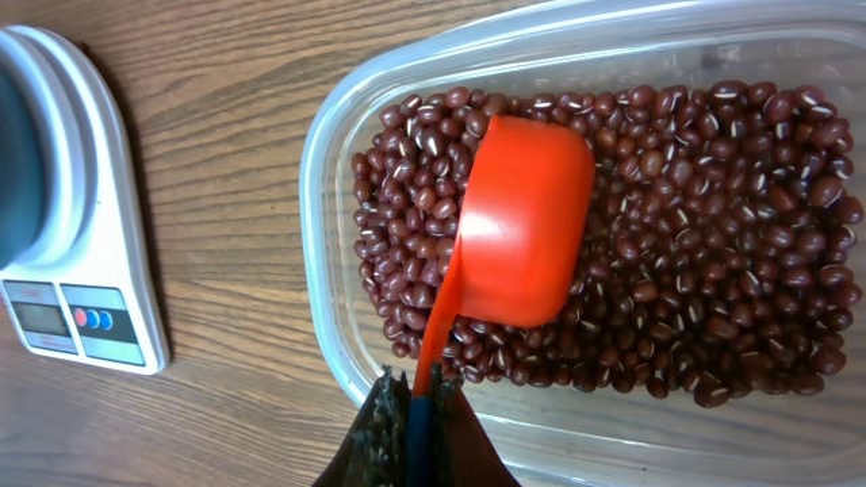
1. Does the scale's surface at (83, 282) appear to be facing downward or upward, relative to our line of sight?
downward
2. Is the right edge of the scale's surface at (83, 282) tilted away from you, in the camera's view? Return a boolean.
false
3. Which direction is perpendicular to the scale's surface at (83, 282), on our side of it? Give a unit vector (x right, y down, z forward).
(-0.37, 0.29, -0.88)
